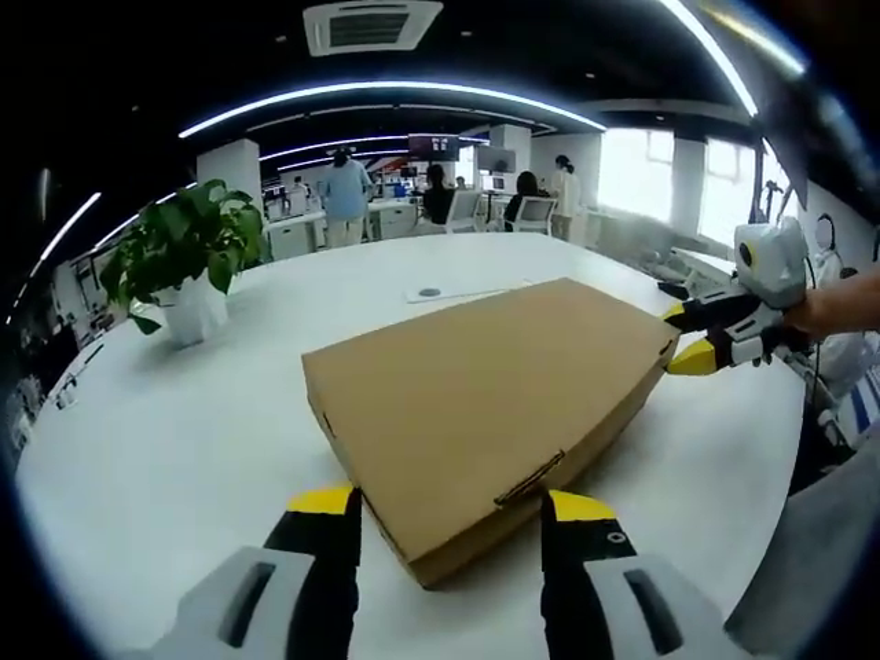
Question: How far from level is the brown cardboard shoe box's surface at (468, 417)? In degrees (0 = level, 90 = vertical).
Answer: 2°

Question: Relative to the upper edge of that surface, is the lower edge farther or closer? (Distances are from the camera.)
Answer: Closer

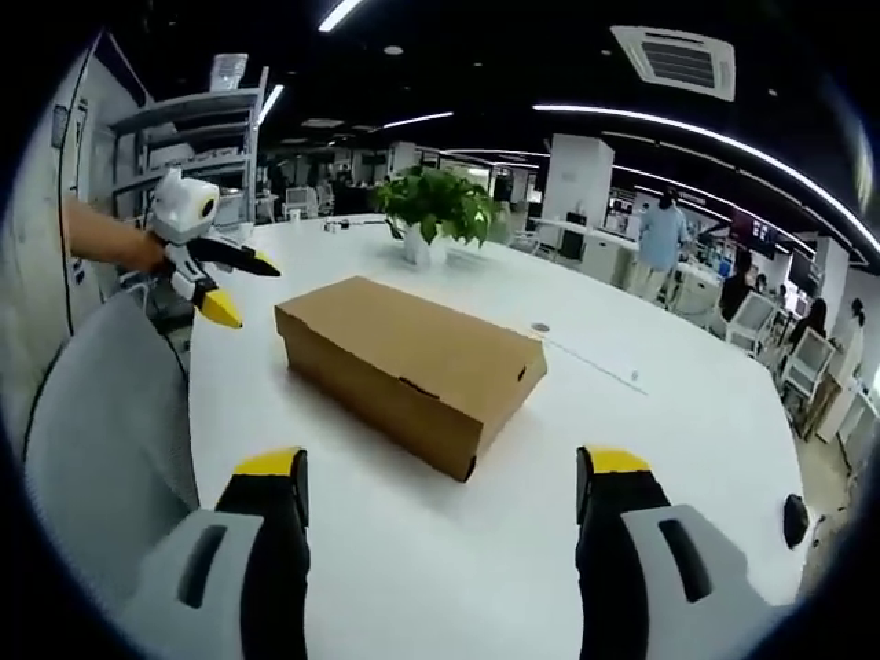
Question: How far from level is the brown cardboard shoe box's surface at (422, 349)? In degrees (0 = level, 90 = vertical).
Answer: 0°

